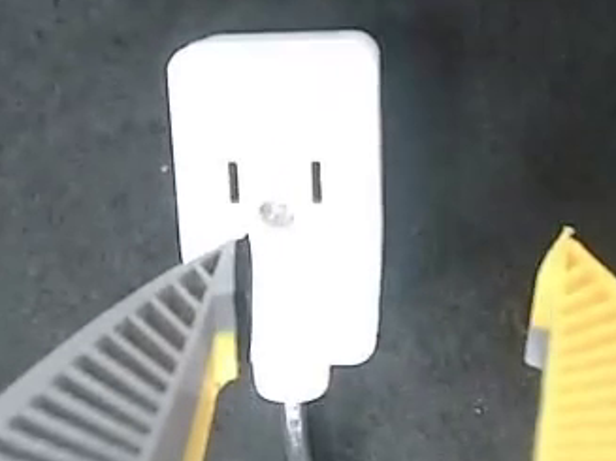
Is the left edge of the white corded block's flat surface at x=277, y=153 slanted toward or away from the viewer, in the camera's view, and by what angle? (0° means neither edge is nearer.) away from the viewer by 8°
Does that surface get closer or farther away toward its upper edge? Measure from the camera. closer
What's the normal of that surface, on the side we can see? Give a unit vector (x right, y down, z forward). (-0.09, 0.36, -0.93)
